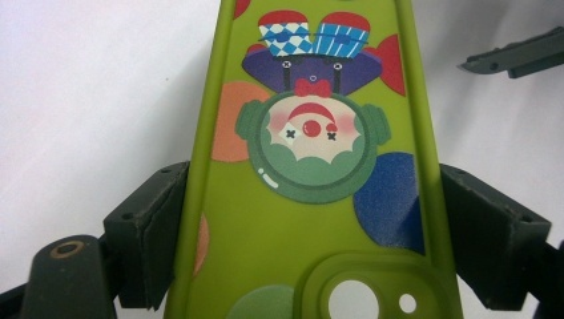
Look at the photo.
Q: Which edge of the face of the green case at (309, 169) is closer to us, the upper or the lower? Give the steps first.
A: Normal (right, down, forward): x=-0.02, y=-0.35, z=-0.94
Result: lower
